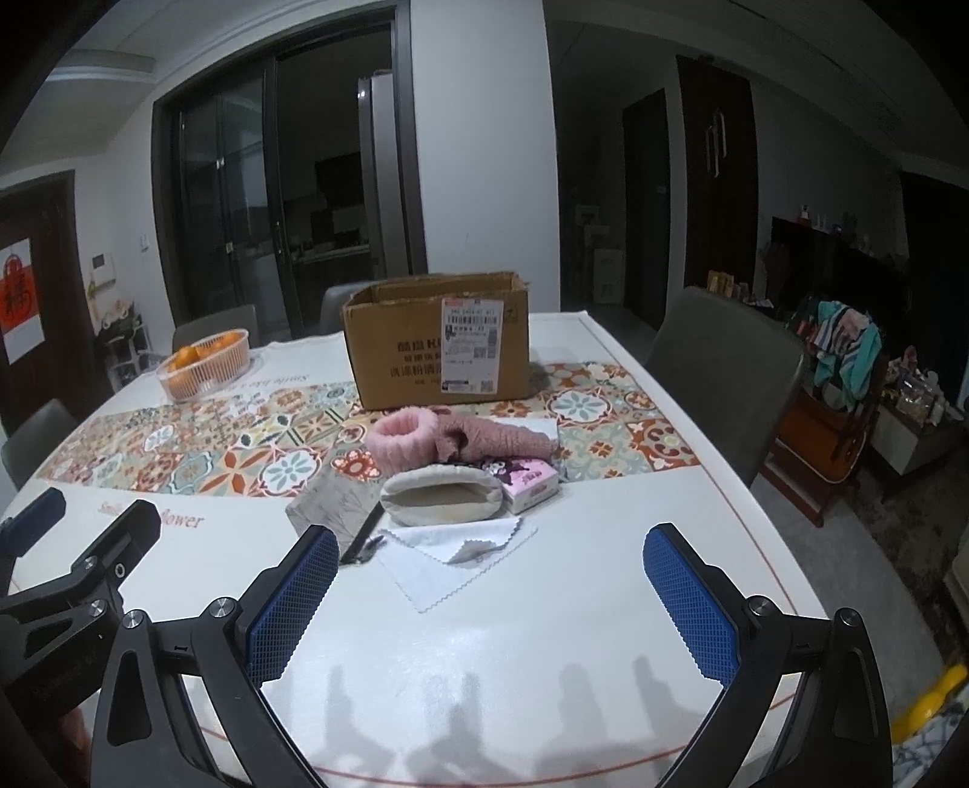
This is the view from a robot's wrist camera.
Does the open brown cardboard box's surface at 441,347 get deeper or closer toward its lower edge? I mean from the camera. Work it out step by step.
Normal (right, down, forward): (0.03, 0.48, -0.88)
Result: deeper
